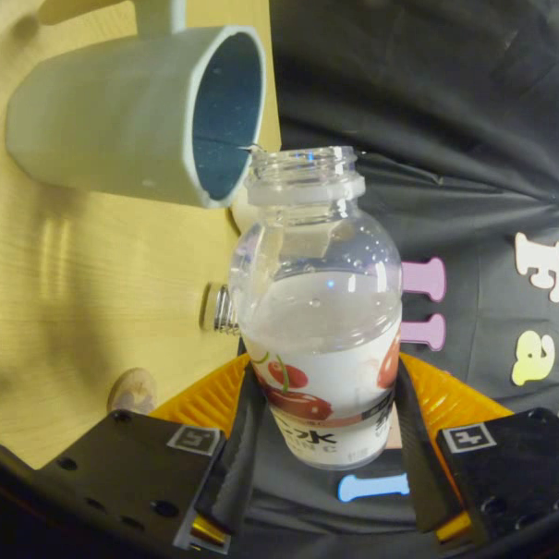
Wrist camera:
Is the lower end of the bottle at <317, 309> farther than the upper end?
Yes.
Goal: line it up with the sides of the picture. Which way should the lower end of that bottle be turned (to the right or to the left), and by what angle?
Turn it to the left by 6 degrees.
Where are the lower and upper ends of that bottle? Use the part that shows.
<338, 469> and <303, 146>
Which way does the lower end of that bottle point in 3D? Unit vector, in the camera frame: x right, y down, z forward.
(0.10, 0.97, 0.22)
